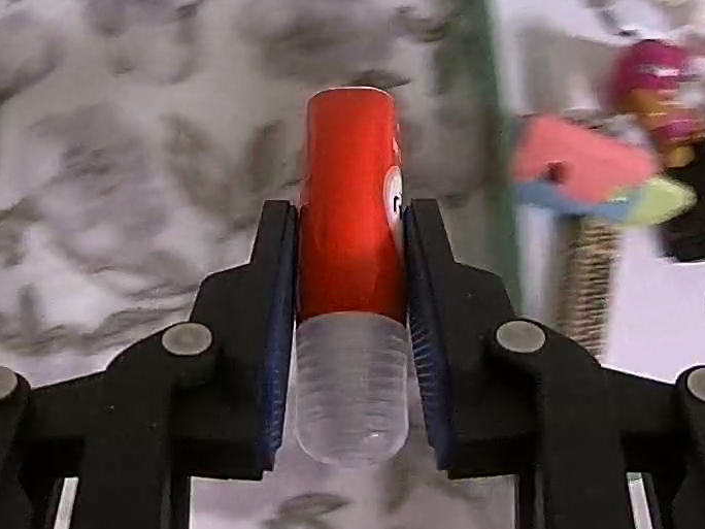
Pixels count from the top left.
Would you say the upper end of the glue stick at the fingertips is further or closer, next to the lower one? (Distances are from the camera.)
Further
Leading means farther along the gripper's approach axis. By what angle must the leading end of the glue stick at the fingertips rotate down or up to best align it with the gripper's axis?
Turn it down by 46°
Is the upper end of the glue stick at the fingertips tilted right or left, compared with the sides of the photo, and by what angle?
Left by 1°
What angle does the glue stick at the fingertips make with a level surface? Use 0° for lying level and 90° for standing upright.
0°
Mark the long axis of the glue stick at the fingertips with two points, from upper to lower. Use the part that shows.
(x=347, y=88) and (x=355, y=466)
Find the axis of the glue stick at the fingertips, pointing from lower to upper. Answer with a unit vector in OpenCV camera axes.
[-0.02, -0.98, 0.18]
